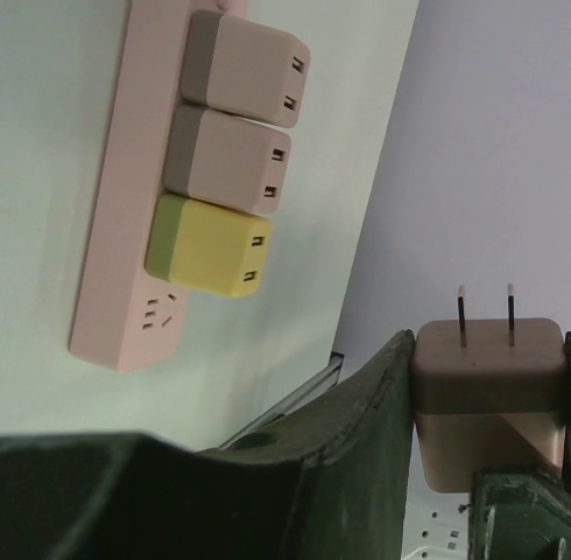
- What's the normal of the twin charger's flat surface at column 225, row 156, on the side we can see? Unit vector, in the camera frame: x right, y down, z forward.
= x=-0.34, y=0.13, z=-0.93
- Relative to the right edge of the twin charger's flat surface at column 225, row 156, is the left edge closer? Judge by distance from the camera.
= No
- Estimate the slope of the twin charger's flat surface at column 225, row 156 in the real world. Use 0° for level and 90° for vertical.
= 86°
